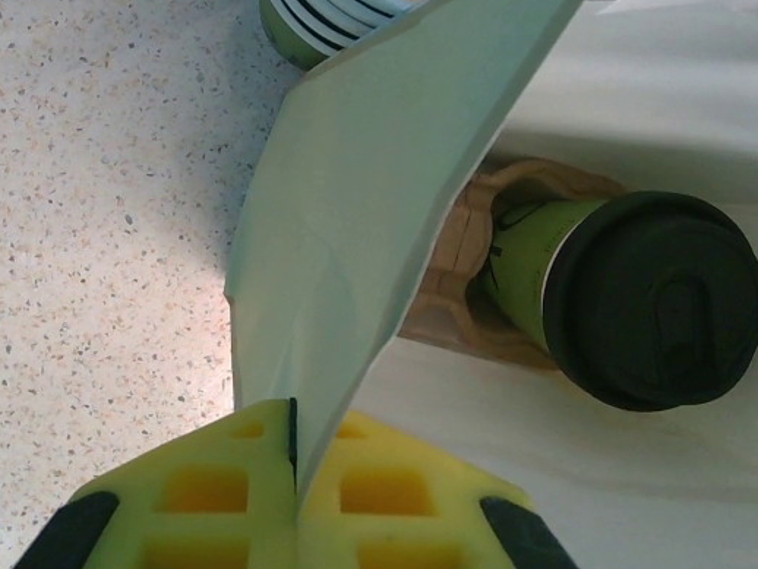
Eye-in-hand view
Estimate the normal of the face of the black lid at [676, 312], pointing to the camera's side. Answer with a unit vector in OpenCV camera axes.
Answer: [0.26, 0.20, -0.94]
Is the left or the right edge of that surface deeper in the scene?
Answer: Right.
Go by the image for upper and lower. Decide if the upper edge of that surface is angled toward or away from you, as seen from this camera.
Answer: Toward.
